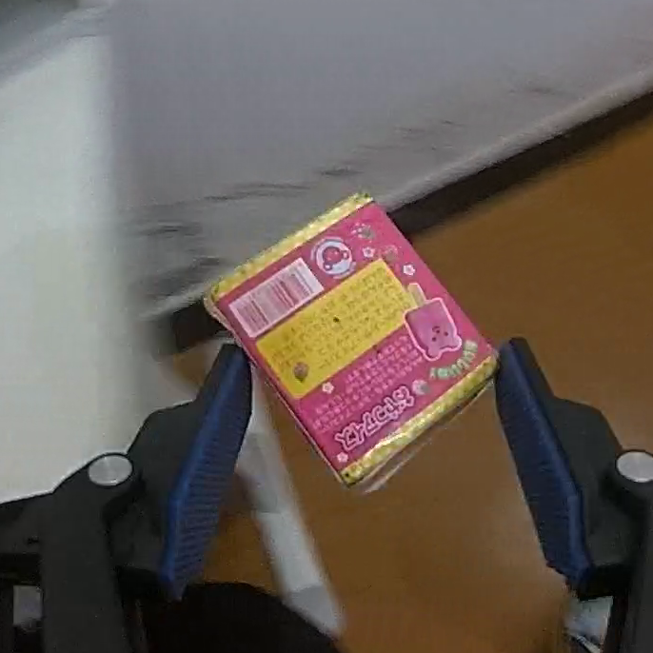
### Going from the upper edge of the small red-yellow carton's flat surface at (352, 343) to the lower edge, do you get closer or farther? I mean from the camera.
Closer

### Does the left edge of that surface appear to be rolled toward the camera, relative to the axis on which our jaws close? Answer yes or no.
Yes

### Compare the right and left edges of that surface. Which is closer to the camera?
Left

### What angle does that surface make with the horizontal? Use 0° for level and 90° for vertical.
29°

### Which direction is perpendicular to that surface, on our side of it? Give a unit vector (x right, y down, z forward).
x=0.11, y=-0.26, z=-0.96

